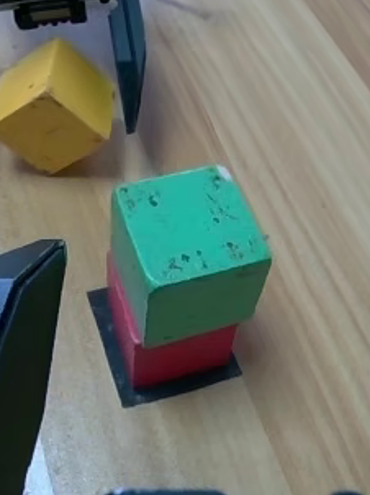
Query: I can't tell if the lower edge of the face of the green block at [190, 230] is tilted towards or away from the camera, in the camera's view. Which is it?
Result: Towards
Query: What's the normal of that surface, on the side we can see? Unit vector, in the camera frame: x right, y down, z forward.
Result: [0.05, -0.56, -0.83]
